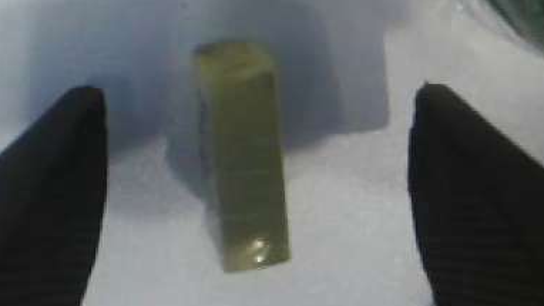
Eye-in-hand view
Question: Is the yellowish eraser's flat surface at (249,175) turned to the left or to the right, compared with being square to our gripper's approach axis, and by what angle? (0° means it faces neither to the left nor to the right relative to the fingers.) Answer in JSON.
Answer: {"direction": "right", "degrees": 7}

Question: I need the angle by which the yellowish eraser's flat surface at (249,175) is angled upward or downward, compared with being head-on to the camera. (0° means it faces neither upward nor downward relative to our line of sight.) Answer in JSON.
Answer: {"direction": "down", "degrees": 22}

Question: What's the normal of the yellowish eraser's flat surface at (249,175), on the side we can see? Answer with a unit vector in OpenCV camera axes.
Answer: [0.15, 0.35, -0.92]

